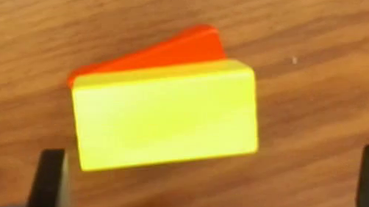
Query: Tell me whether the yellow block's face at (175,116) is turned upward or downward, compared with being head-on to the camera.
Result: down
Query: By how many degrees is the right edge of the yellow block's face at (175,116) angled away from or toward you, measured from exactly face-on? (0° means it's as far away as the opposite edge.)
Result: 5 degrees away
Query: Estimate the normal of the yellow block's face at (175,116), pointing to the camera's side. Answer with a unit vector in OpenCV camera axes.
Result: (0.09, 0.20, -0.97)
